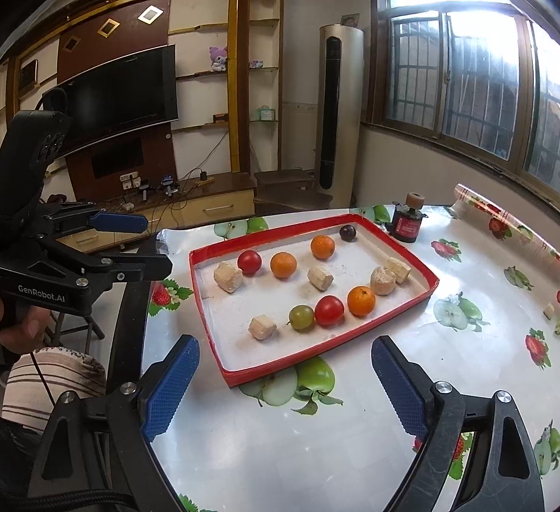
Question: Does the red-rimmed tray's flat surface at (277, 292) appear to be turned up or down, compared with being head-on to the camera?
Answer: Up.

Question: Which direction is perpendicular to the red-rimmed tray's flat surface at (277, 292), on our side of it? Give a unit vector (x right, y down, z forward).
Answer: [0.00, -0.80, -0.60]

